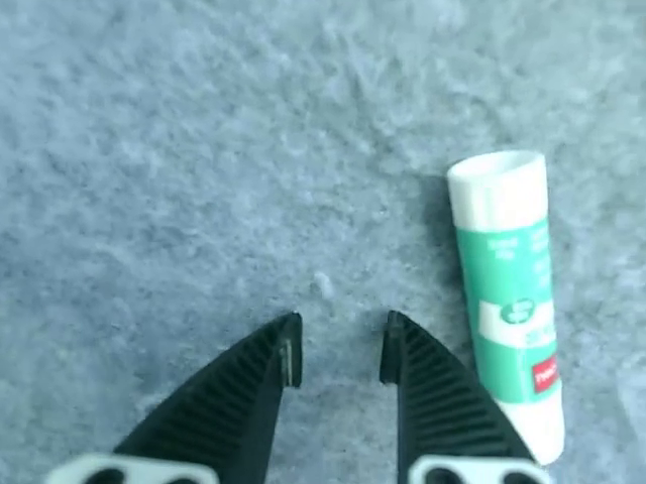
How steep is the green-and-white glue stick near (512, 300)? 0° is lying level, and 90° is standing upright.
0 degrees
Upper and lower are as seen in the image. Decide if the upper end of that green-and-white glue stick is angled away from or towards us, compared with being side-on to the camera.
towards
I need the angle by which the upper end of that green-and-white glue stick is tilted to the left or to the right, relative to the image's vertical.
7 degrees left
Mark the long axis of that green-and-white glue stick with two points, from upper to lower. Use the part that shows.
(493, 152) and (533, 464)
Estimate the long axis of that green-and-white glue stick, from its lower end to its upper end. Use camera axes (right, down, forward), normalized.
x=-0.25, y=-0.91, z=-0.34
